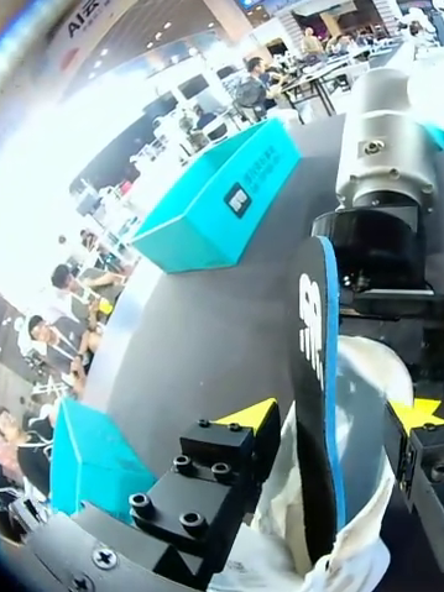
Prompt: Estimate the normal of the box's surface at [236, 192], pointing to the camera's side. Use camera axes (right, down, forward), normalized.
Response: [0.61, 0.02, -0.80]

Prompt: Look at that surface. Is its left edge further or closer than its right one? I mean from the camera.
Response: closer

